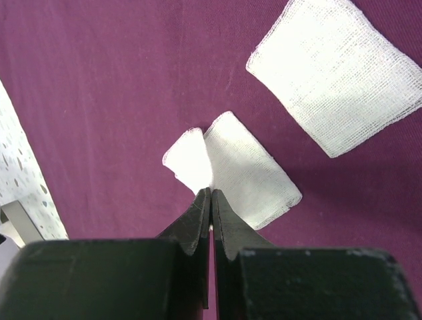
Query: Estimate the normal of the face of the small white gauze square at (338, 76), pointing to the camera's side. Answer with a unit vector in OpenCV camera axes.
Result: (-0.58, 0.35, -0.73)
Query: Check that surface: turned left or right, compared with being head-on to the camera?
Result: left
